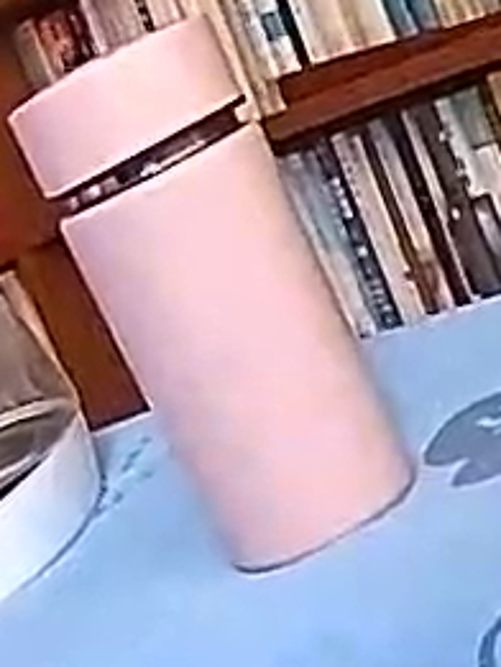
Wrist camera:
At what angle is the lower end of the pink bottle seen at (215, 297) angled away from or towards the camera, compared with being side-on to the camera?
8° away from the camera
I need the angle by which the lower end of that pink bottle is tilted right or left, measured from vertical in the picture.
26° right
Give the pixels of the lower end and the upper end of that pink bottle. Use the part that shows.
(335, 538) and (103, 55)
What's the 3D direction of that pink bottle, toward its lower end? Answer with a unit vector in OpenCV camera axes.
x=0.45, y=0.88, z=0.17
